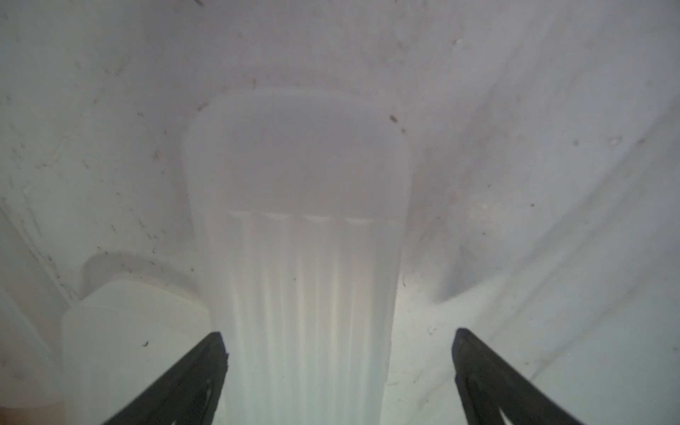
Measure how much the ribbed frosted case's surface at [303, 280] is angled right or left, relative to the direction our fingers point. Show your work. Normal (right, down, forward): [-0.06, 0.36, -0.93]
Fingers: [-0.01, -0.46, 0.89]
Result: left by 4 deg
